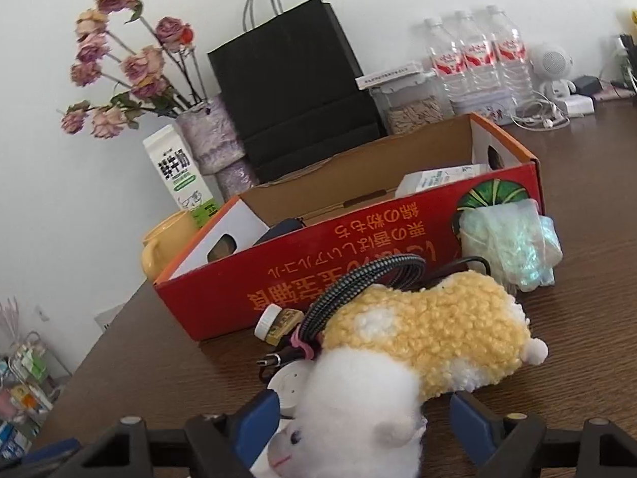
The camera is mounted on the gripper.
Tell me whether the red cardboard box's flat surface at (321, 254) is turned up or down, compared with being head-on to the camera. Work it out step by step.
Normal (right, down, forward): [-0.15, 0.50, -0.86]
Result: down

